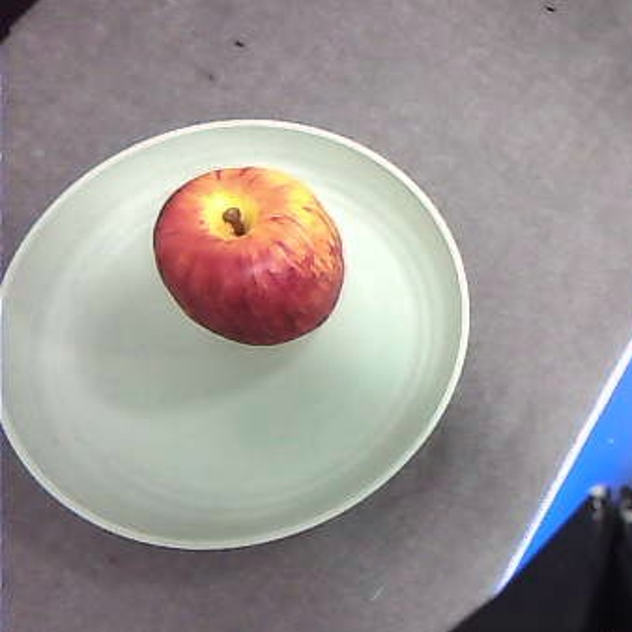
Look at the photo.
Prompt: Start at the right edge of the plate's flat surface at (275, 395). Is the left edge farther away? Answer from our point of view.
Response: Yes.

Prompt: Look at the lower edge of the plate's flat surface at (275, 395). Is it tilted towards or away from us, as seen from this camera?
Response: Towards.

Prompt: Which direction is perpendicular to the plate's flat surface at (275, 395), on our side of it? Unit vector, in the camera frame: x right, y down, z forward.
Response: x=-0.24, y=-0.33, z=-0.91

